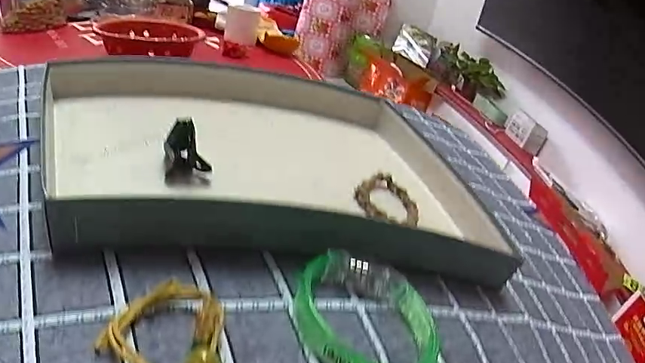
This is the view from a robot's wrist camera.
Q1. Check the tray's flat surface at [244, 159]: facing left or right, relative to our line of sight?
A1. right

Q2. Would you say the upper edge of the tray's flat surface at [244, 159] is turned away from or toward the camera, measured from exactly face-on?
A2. away

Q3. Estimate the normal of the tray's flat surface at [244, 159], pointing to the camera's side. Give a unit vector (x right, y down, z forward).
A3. x=0.34, y=-0.83, z=-0.45

